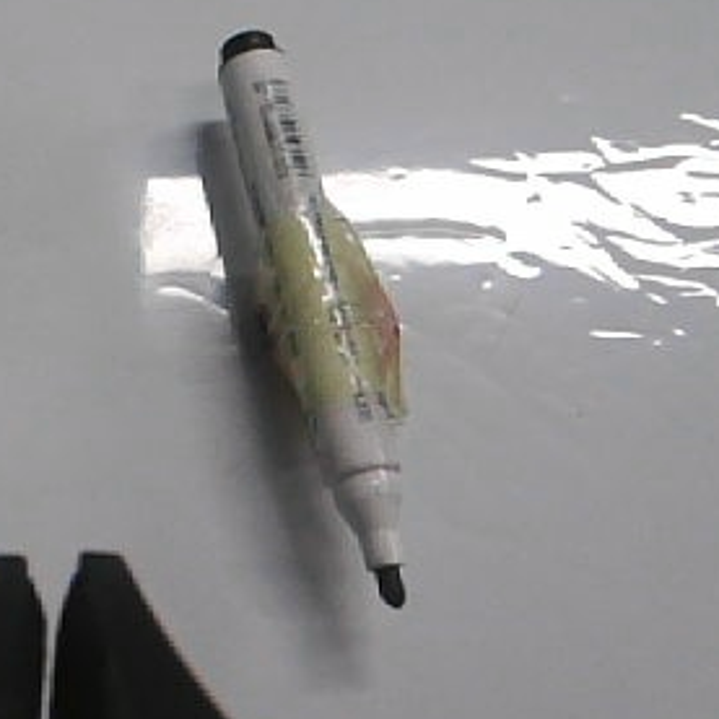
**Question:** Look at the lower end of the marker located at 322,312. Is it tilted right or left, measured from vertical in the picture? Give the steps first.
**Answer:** Ends: lower 404,605; upper 245,31
Result: Right.

